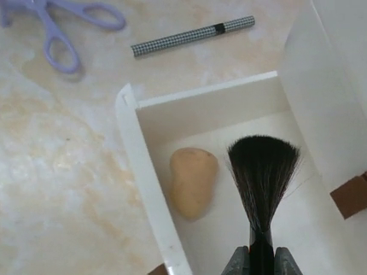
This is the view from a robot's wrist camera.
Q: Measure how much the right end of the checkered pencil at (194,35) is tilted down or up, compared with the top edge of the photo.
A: 14° up
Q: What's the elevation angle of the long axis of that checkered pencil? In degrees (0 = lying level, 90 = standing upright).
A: 1°
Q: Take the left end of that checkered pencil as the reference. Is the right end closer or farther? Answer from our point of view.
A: Farther
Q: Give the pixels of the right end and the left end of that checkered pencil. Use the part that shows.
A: (254,20) and (132,51)
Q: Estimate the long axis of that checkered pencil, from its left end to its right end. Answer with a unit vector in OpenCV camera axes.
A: (0.91, -0.35, 0.22)
